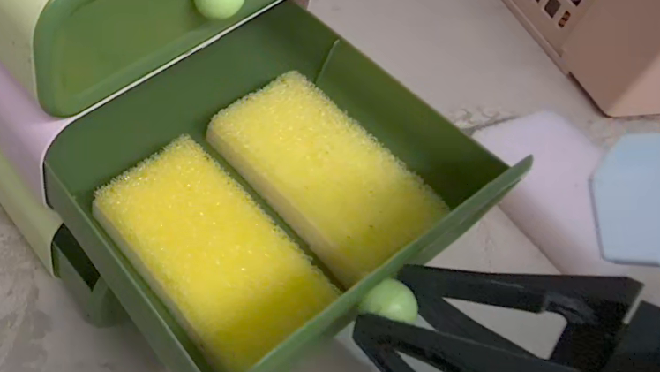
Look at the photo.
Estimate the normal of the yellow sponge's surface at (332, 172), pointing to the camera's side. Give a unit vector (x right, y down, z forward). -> [0.32, -0.55, -0.77]
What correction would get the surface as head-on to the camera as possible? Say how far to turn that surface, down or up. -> Turn it 37 degrees down.
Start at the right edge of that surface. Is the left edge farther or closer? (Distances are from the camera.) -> Closer.
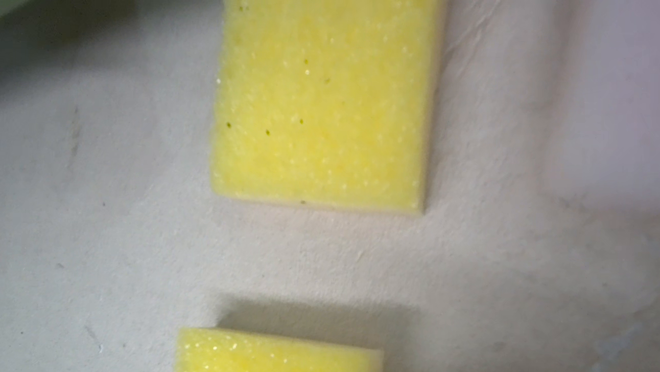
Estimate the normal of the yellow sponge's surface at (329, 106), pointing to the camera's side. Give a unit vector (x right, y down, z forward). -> [-0.31, -0.23, -0.92]
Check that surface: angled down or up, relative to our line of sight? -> Up.
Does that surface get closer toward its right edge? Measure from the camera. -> Yes.
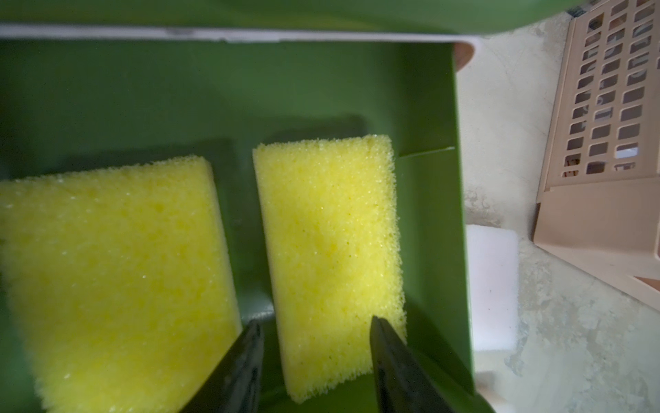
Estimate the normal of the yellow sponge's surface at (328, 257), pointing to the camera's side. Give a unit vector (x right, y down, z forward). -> [0.33, 0.05, -0.94]
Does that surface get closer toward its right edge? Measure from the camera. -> No.
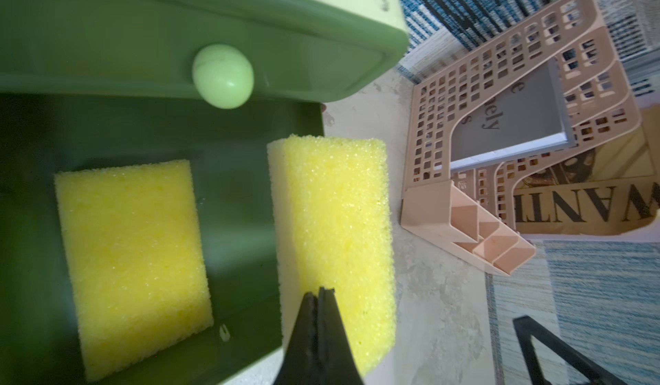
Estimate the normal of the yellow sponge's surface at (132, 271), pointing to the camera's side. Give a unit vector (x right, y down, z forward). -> [0.61, -0.02, -0.79]
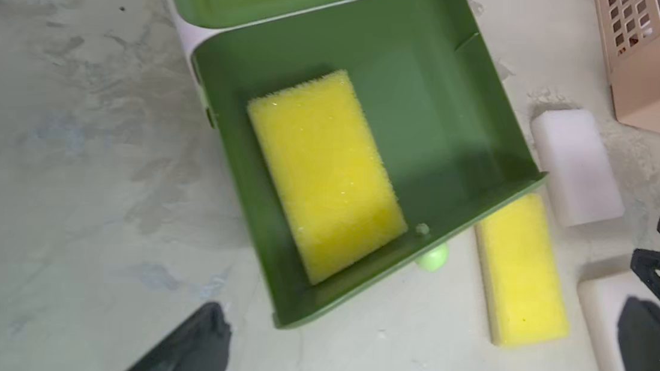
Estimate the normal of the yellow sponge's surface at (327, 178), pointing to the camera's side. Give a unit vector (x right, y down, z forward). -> [0.19, -0.09, -0.98]
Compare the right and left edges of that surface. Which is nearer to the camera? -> The left edge.
